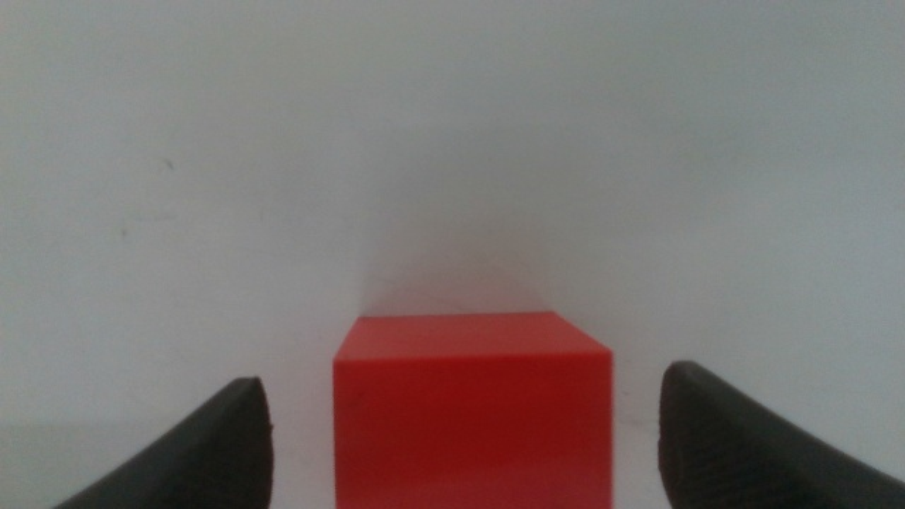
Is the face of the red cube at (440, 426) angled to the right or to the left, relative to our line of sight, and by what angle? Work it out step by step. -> Normal (right, down, forward): [0.12, -0.01, -0.99]
Result: Right by 6°.
